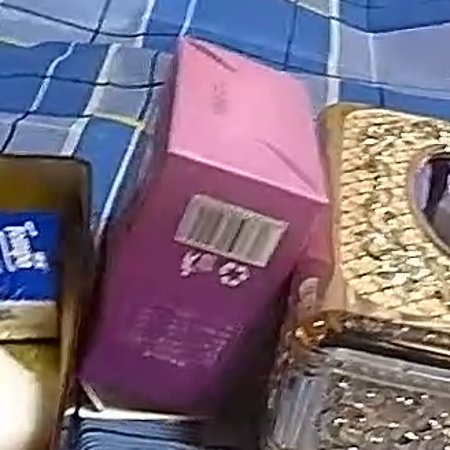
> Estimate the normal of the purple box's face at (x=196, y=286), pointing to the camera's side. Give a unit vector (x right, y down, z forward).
x=-0.03, y=0.56, z=-0.82
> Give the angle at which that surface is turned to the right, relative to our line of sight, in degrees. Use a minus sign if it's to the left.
-4
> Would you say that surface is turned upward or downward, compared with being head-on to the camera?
down
